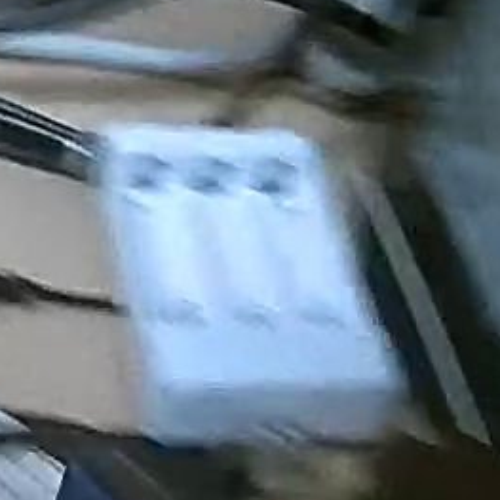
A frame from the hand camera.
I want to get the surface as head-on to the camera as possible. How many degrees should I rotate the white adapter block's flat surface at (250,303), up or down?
Turn it 48° down.
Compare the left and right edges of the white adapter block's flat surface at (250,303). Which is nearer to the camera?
Left.
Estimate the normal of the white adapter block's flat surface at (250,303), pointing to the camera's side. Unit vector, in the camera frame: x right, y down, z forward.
(0.11, -0.76, -0.64)
